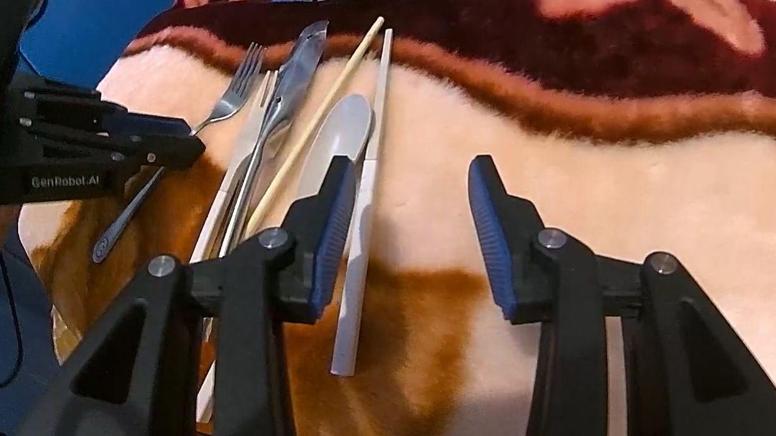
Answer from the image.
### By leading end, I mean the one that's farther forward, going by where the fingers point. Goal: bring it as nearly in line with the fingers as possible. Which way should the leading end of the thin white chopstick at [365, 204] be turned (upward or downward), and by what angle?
turn it downward by 29°

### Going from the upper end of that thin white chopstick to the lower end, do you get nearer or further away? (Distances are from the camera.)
nearer

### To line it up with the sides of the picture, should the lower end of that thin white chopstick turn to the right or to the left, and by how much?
turn it to the right by 8°

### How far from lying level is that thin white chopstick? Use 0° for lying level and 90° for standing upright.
1°

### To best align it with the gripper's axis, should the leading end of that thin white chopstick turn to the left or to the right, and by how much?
turn it to the left by 4°

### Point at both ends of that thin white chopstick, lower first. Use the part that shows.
[343, 376] and [391, 29]

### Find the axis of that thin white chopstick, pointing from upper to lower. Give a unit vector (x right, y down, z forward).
[-0.09, 0.91, -0.40]

